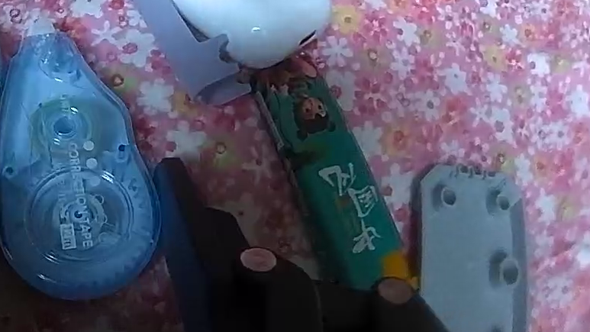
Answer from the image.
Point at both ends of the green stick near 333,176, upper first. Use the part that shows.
275,58 and 380,297

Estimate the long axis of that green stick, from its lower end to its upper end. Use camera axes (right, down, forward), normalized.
x=-0.41, y=-0.88, z=0.25

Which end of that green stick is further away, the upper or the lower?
upper

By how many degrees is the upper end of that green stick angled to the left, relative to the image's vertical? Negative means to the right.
24

